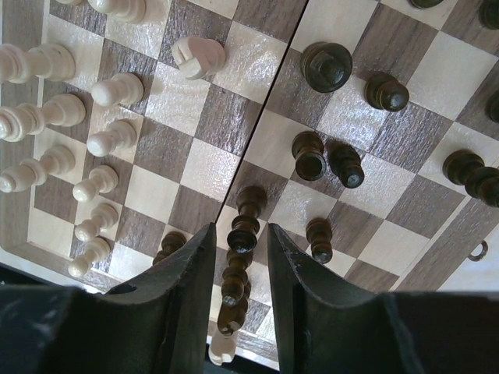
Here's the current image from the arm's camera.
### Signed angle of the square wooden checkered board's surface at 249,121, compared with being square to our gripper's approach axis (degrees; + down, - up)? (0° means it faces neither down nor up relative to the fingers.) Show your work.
Normal (right, down, forward): [-0.14, 0.41, -0.90]
Fingers: [0.00, -0.76, 0.65]
Result: -25

